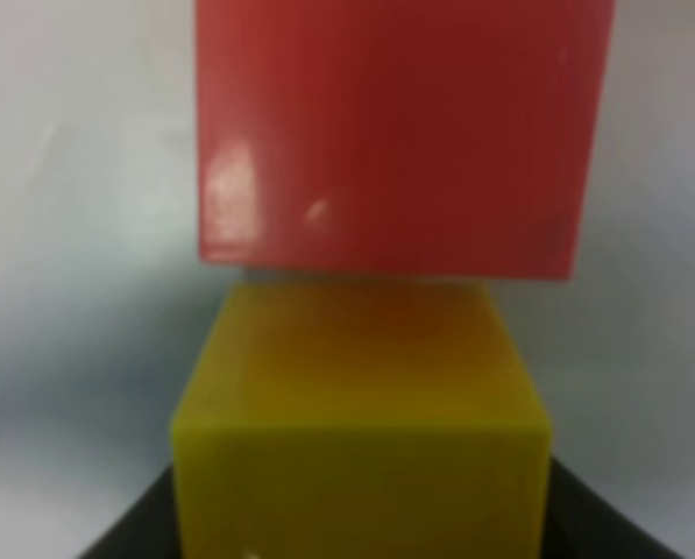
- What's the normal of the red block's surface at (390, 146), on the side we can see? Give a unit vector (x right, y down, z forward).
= [0.01, 0.23, -0.97]
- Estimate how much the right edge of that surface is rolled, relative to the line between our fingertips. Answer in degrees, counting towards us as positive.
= 2
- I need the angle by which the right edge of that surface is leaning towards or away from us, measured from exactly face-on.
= 4 degrees away from us.
